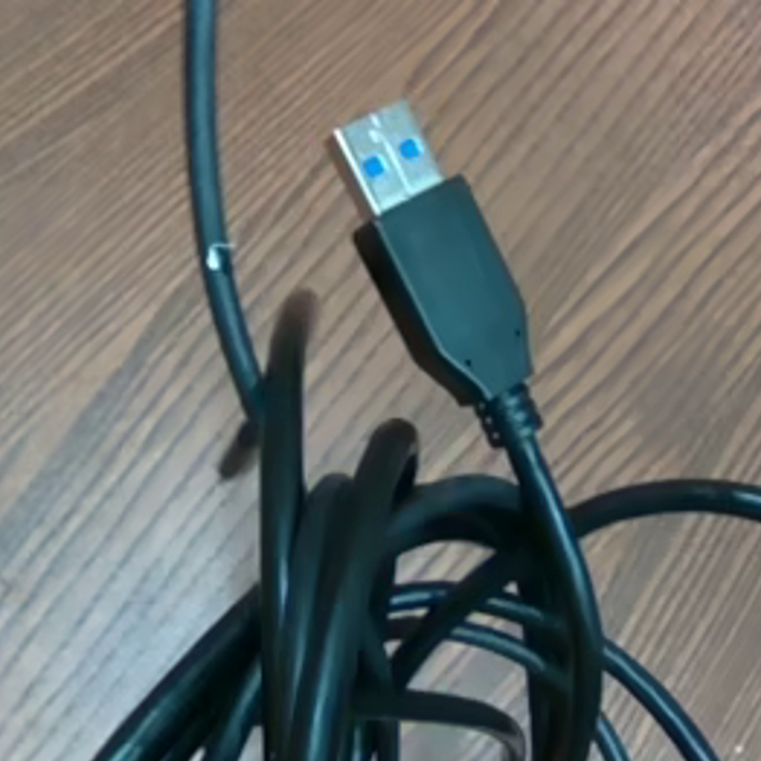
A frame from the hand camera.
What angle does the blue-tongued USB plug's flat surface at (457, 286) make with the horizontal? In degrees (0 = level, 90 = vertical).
24°
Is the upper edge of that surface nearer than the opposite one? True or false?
False
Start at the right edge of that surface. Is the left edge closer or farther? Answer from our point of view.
Closer
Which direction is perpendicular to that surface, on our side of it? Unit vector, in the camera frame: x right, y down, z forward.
(0.32, -0.12, -0.94)
